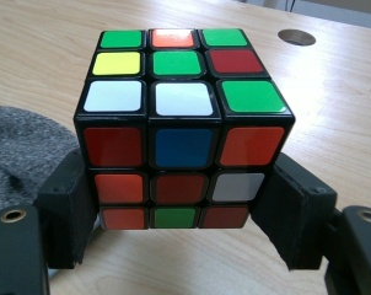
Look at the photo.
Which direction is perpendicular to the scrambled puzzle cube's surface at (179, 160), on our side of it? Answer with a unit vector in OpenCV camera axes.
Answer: x=0.10, y=0.65, z=-0.75
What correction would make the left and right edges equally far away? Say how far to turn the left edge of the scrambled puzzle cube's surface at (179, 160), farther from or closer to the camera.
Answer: Turn it farther from the camera by 7°
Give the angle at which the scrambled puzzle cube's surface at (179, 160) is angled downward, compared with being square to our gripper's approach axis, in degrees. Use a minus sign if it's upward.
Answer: 23
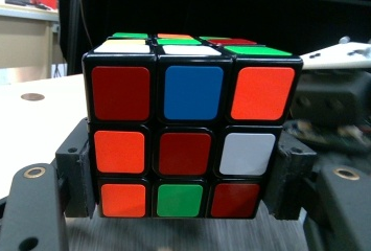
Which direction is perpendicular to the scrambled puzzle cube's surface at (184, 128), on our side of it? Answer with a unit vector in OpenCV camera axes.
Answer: x=0.15, y=0.41, z=-0.90
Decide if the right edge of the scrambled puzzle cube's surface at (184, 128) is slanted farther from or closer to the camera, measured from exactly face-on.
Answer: Farther from the camera
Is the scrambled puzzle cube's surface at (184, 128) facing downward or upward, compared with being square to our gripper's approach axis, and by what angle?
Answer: Downward by 7°
